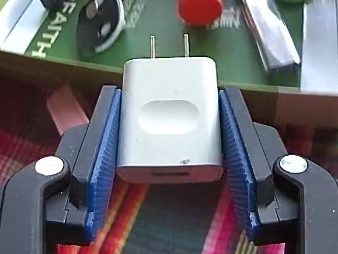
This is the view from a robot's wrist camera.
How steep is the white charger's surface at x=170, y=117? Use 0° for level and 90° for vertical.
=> 9°
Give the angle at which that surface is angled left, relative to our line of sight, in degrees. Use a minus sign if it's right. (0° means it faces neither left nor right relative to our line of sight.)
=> 3
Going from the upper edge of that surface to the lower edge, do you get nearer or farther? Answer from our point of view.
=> Nearer
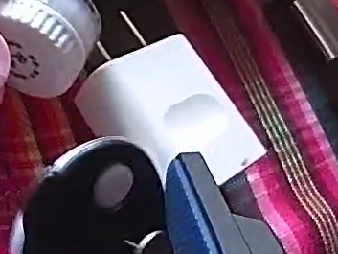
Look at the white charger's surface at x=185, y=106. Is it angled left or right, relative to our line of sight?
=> Right
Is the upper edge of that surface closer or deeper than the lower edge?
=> Deeper
